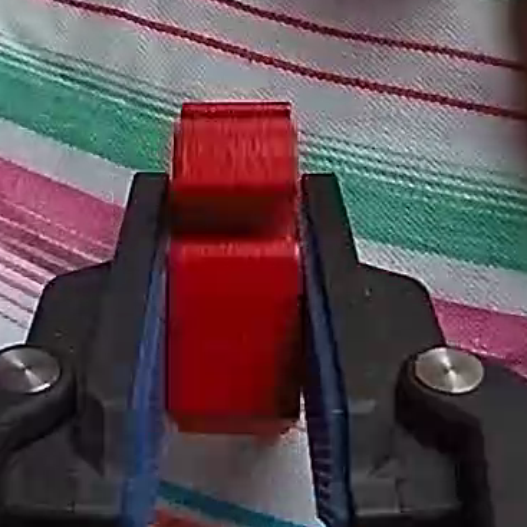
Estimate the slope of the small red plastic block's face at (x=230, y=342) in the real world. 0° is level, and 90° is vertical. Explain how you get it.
Normal (right, down, forward): (-0.01, 0.13, -0.99)
Up: (-0.10, -0.09, -0.99)
Result: 14 degrees.
